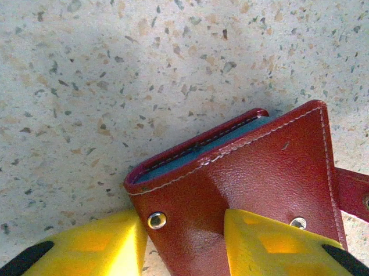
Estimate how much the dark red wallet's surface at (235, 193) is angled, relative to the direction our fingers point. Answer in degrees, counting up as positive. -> 12
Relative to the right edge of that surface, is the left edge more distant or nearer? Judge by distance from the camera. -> Nearer
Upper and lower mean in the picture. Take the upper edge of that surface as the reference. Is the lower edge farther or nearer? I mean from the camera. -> Farther
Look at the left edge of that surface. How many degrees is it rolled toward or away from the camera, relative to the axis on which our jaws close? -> Toward by 17 deg
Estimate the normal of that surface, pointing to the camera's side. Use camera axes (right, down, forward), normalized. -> (0.29, 0.25, -0.92)
